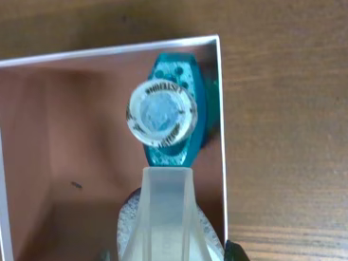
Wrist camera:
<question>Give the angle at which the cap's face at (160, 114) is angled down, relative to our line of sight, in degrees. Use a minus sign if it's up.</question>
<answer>0</answer>
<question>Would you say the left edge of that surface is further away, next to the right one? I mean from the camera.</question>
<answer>yes</answer>
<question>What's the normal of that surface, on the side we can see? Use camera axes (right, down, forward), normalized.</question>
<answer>[-0.15, 0.05, -0.99]</answer>
